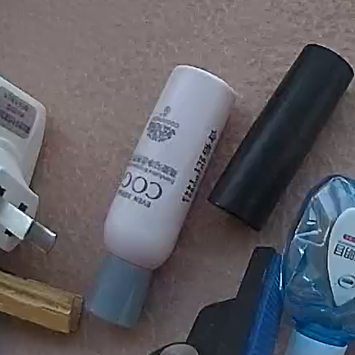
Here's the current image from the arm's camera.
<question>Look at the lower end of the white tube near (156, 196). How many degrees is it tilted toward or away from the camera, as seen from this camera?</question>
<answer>0°.</answer>
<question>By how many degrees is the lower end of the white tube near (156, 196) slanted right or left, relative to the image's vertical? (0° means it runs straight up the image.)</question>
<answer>Left by 22°.</answer>
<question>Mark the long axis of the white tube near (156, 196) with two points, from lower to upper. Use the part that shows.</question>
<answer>(109, 322) and (210, 73)</answer>
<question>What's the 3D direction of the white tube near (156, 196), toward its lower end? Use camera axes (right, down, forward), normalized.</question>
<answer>x=-0.39, y=0.92, z=-0.05</answer>
